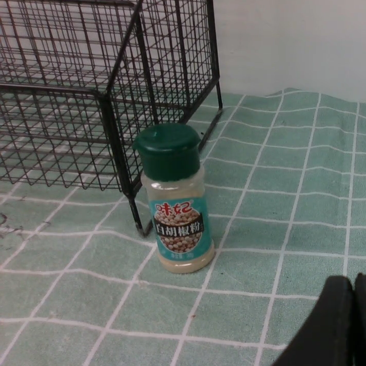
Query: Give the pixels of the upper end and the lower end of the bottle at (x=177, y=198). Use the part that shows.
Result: (x=164, y=123) and (x=188, y=272)
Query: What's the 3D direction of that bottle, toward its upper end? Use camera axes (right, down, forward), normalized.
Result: [-0.12, -0.85, -0.51]
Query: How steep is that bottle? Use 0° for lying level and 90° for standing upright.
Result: 87°
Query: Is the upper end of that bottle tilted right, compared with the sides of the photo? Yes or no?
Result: no
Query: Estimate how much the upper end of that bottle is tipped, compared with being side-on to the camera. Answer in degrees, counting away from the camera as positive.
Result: -33
